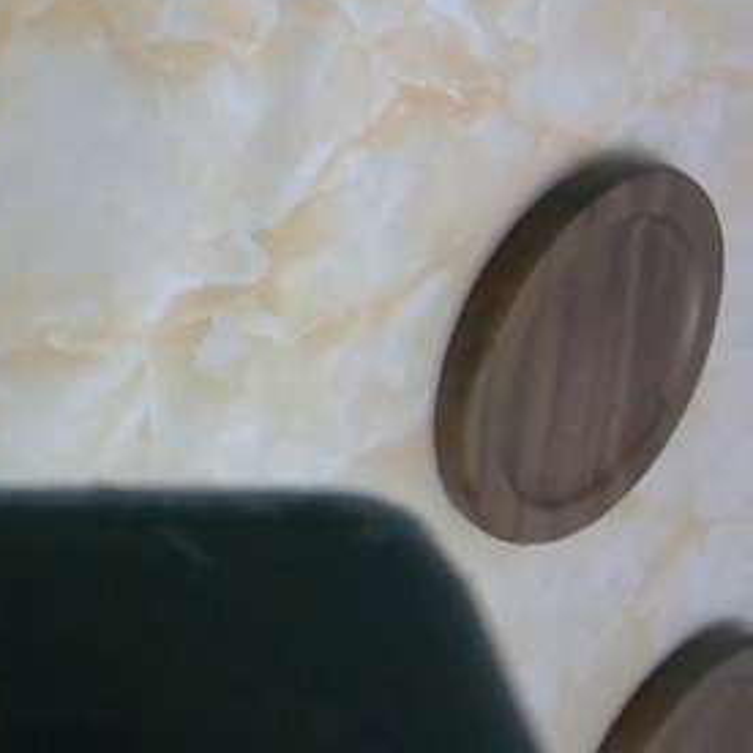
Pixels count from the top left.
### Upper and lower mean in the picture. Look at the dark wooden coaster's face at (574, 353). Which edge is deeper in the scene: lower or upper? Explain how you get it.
Normal (right, down, forward): [0.79, 0.37, -0.48]
Result: lower

